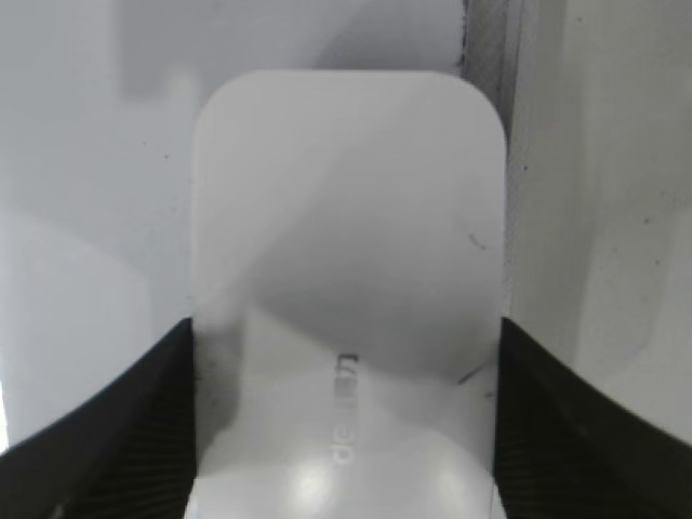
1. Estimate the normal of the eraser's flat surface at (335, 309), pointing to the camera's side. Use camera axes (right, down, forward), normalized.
(-0.01, 0.10, -0.99)
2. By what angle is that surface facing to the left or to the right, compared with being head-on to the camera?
2 deg left
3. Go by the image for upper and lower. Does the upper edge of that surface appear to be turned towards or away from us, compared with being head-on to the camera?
towards
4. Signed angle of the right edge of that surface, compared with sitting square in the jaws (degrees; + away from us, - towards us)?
-2
